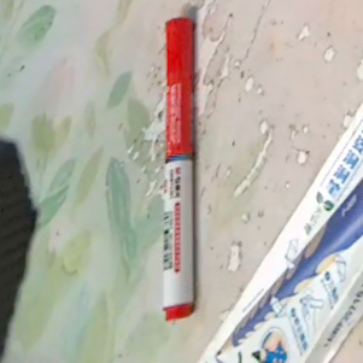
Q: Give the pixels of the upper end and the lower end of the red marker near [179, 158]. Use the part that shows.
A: [180, 17] and [178, 319]
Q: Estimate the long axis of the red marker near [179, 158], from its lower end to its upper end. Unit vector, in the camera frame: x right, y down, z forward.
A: [-0.05, -0.99, 0.15]
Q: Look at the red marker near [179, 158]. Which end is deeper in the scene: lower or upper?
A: Upper
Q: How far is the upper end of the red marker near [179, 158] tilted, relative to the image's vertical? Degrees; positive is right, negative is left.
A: 0
